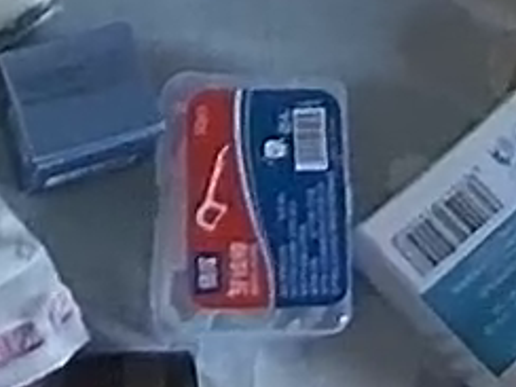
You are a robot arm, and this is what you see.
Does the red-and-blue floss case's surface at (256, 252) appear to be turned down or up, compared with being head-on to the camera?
up

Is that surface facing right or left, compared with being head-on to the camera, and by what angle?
17° right

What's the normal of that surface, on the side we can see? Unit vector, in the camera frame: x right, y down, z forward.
[0.28, -0.35, -0.89]

